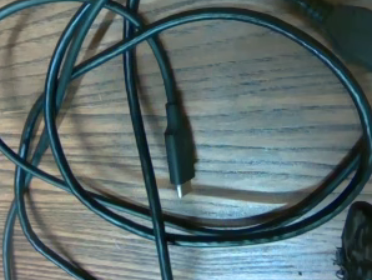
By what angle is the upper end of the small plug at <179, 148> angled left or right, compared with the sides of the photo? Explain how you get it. Ends: upper <174, 102>; lower <184, 196>
Result: 6 deg left
